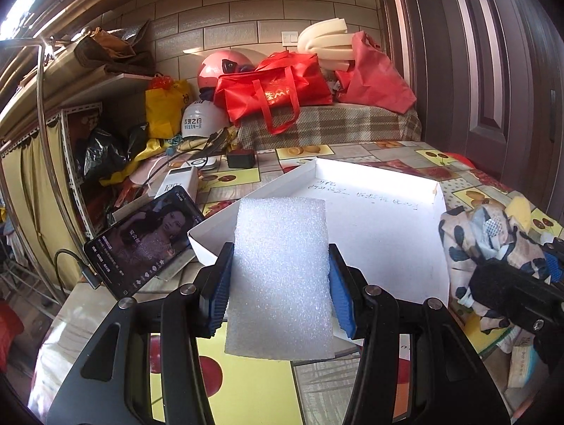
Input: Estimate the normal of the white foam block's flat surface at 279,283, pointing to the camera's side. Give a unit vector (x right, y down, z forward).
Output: [0.00, -0.49, -0.87]
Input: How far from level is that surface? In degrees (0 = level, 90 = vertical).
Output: 29°
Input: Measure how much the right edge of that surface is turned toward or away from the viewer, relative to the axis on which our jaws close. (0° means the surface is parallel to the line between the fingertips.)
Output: 1° toward
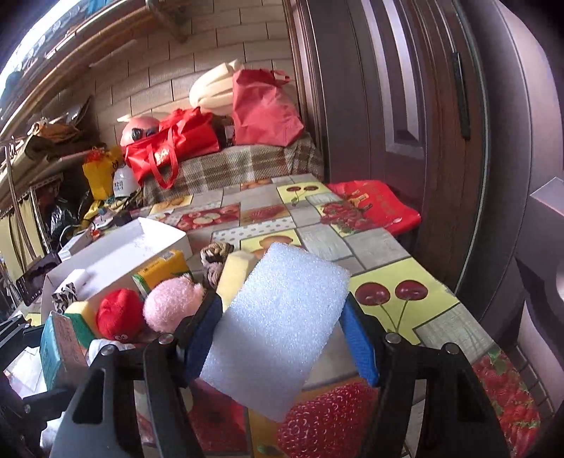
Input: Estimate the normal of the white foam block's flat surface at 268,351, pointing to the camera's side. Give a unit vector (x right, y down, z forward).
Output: [-0.09, -0.45, -0.89]
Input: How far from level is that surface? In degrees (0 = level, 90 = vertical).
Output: 36°
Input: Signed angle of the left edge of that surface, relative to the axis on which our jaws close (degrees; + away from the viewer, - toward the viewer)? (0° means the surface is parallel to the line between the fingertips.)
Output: 6
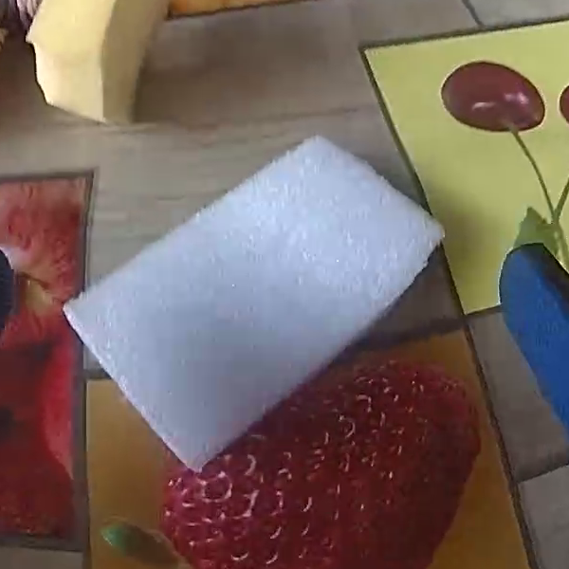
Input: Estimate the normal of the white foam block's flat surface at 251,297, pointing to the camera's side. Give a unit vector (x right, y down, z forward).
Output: [0.01, -0.43, -0.90]
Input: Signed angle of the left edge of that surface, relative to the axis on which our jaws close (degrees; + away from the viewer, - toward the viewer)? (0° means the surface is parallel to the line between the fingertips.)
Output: 2
